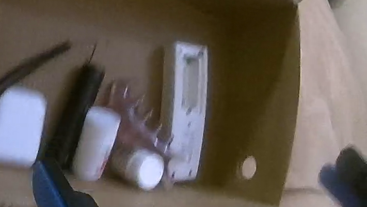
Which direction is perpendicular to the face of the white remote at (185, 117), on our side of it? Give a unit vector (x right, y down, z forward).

(0.69, 0.01, -0.73)

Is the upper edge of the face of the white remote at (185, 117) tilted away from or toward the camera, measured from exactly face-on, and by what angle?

4 deg toward the camera

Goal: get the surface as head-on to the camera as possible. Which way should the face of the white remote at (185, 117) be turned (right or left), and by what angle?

turn it 44 deg left

